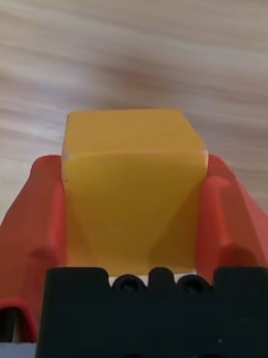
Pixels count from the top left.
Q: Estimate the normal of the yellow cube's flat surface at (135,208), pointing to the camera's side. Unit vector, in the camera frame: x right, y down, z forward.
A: x=0.06, y=0.45, z=-0.89
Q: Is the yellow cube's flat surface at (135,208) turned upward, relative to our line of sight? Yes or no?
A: no
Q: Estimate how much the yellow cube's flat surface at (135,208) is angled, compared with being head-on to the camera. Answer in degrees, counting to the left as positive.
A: -4
